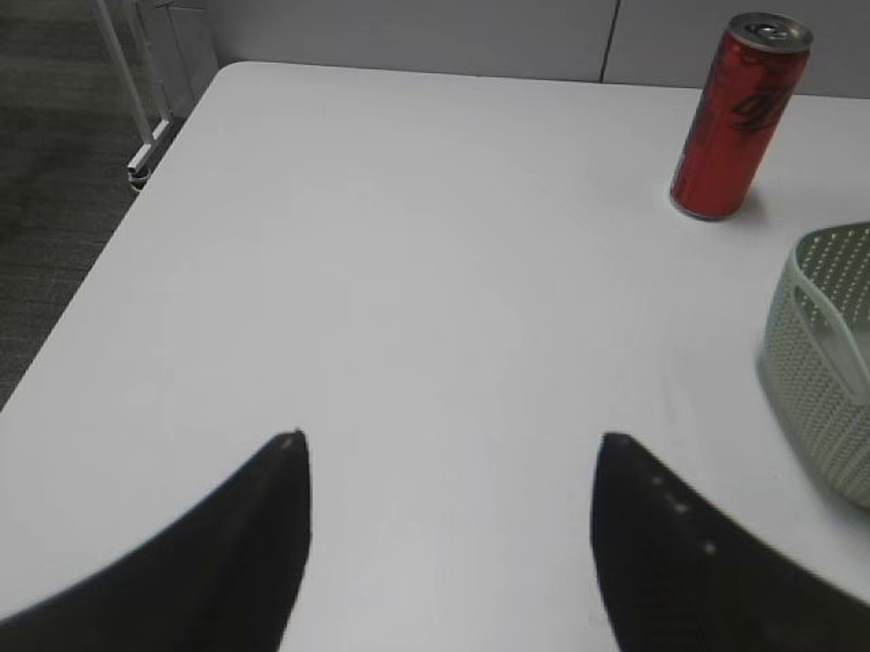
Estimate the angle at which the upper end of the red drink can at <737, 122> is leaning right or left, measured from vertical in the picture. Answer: right by 22°
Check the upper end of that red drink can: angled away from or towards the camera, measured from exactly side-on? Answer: towards
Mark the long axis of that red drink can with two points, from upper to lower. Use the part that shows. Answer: <779, 15> and <698, 217>
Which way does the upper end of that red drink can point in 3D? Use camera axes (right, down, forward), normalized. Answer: x=-0.01, y=-0.61, z=-0.79
